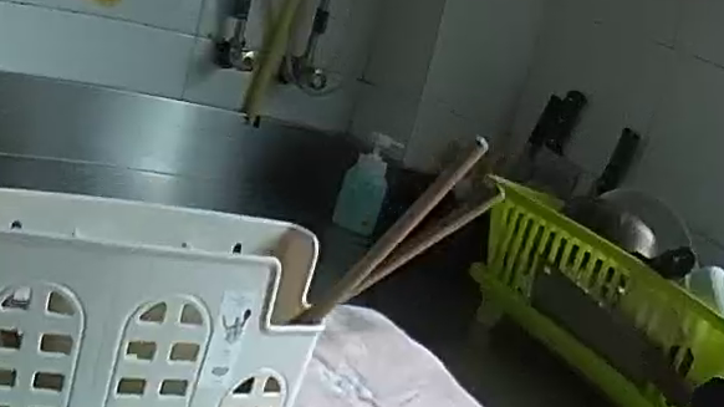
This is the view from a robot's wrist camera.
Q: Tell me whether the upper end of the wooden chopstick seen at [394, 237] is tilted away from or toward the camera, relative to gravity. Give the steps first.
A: Ends: upper [485, 140]; lower [301, 333]
Axis, lower to upper (right, down, forward): x=0.60, y=-0.66, z=-0.45
Up: x=0.32, y=-0.93, z=-0.18
Result: Toward the camera
